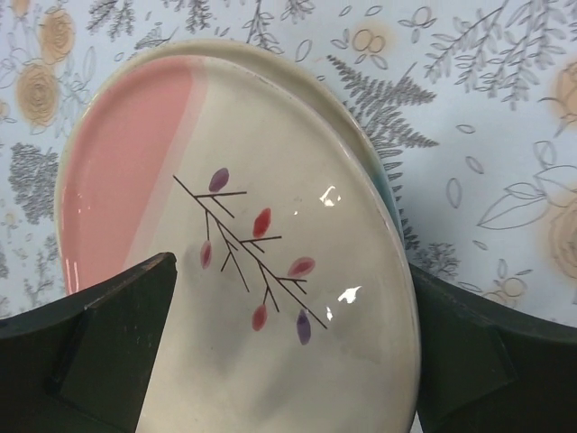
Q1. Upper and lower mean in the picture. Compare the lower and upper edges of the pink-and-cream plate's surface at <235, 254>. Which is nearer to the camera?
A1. upper

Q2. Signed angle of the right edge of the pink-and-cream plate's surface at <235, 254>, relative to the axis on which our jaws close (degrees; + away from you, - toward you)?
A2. -24

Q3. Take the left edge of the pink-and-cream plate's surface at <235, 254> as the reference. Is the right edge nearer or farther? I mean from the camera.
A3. nearer

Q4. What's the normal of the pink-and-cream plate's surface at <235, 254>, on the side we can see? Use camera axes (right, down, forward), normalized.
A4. (-0.40, 0.09, -0.91)

